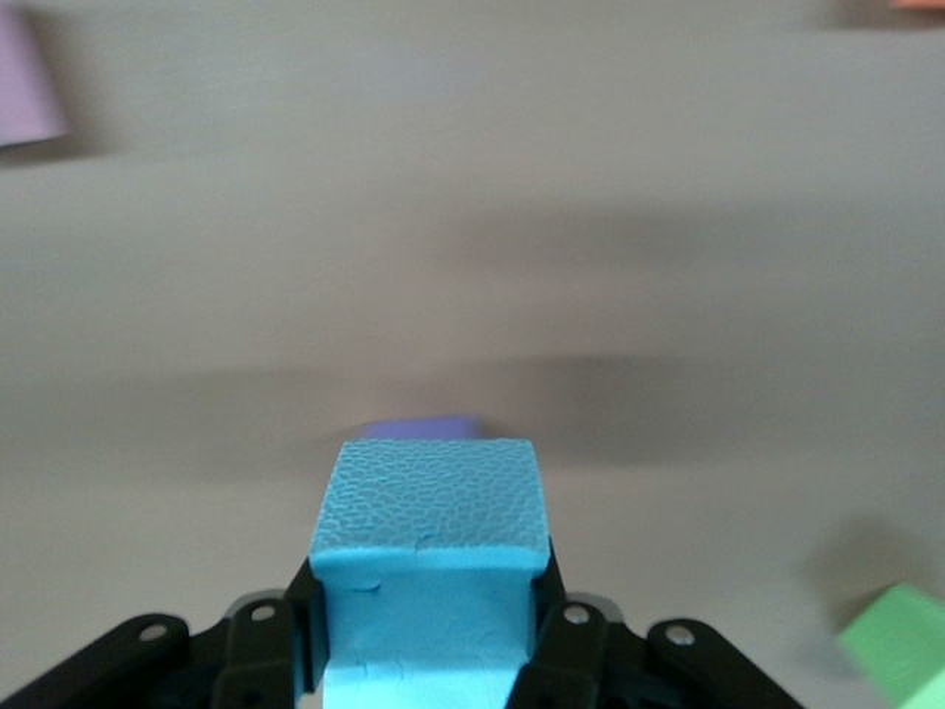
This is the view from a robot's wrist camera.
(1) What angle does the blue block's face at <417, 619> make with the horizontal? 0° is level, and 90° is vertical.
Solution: 9°
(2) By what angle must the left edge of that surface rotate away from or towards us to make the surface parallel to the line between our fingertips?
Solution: 0°
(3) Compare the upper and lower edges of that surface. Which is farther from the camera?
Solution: lower
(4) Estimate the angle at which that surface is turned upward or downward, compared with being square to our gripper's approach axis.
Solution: 6° down
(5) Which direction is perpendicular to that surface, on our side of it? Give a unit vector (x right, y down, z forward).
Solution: x=0.00, y=0.21, z=-0.98
